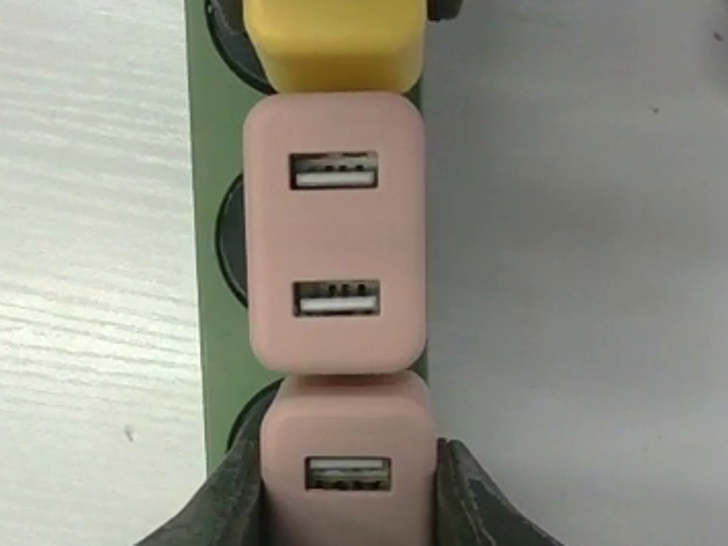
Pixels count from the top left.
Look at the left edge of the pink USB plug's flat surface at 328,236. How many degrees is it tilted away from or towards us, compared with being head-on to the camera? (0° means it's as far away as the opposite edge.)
3° away from us
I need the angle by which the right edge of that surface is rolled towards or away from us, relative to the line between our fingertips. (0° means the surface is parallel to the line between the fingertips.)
0°
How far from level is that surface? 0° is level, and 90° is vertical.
3°
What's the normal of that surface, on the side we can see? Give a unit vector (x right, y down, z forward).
x=0.00, y=0.02, z=-1.00
